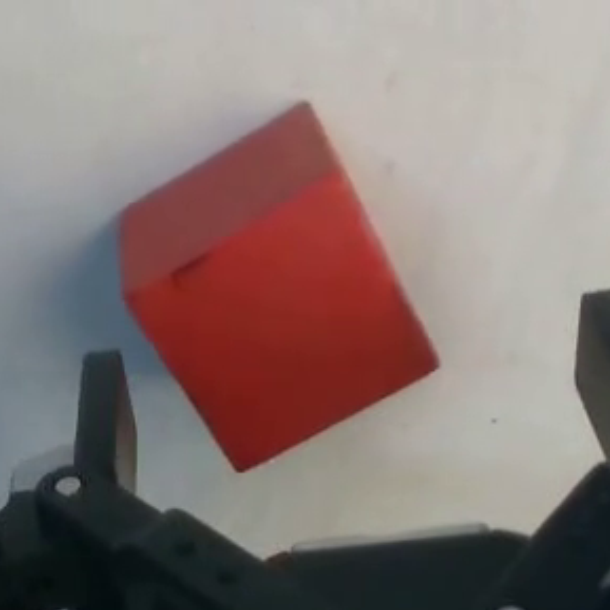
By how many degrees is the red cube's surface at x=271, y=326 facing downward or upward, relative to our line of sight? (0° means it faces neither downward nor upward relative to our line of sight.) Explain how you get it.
Normal (right, down, forward): x=0.10, y=0.39, z=-0.91
Result: down by 24 degrees

